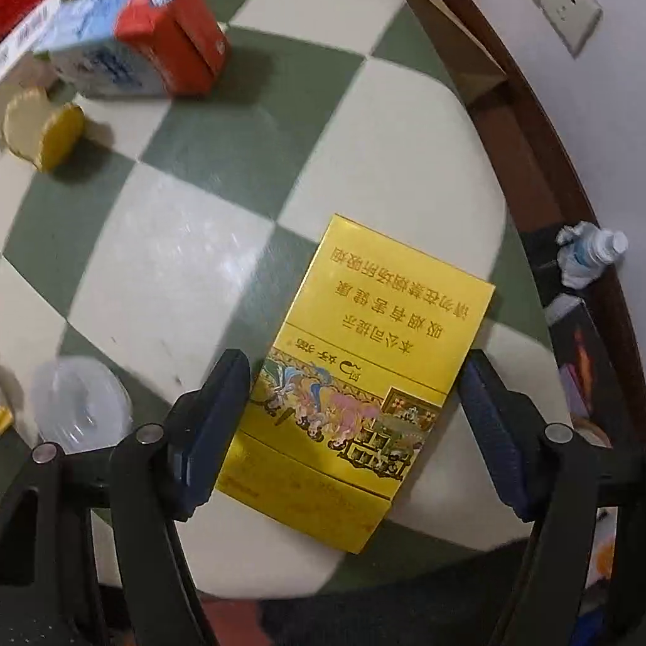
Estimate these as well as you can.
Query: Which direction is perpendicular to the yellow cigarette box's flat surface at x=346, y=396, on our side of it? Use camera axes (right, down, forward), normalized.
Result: x=-0.16, y=0.00, z=-0.99
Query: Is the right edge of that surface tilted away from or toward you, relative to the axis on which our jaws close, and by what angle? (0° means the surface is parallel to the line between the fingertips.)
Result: toward me by 5°
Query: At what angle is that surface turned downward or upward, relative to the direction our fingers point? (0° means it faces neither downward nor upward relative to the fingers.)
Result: upward by 25°
